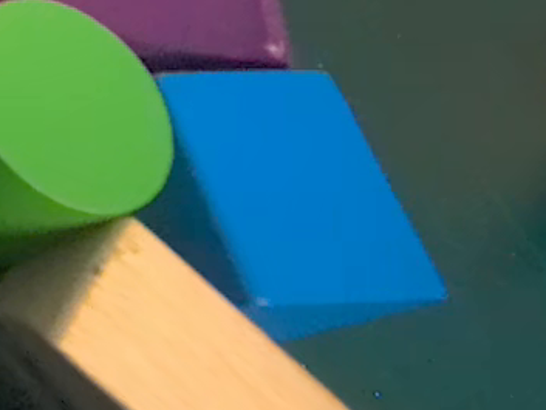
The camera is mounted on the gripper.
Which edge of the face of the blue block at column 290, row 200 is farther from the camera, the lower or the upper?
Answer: Upper
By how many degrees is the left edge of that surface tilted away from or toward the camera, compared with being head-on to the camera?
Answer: 41 deg toward
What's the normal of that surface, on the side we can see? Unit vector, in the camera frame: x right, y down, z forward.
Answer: x=0.61, y=-0.30, z=-0.73
